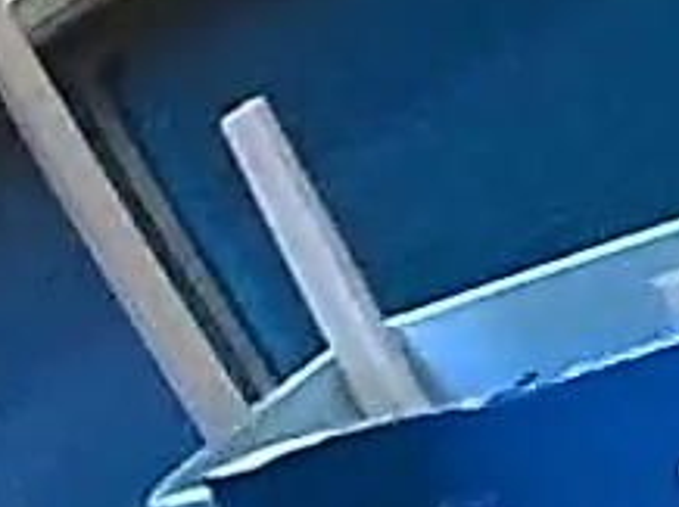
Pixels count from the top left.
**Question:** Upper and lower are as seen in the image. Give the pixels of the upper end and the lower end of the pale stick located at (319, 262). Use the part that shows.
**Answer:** (238, 103) and (404, 419)

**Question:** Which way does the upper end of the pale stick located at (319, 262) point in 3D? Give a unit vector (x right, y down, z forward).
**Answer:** x=-0.48, y=-0.87, z=0.09

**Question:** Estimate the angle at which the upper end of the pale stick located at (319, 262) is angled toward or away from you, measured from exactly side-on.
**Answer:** away by 5°

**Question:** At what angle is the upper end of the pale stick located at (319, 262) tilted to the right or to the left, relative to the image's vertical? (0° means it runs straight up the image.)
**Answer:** left by 28°

